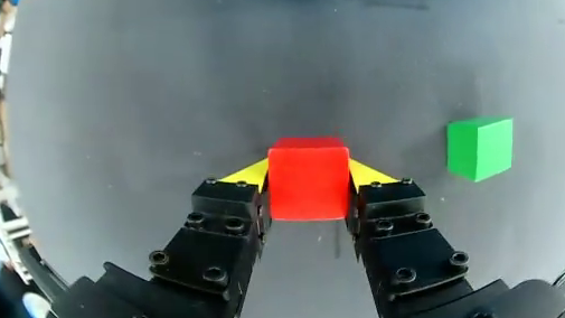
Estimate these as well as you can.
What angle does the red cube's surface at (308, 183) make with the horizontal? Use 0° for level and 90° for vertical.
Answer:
8°
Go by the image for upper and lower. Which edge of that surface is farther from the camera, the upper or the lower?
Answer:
the lower edge
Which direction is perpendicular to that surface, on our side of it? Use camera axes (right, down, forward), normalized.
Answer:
[-0.18, 0.15, -0.97]
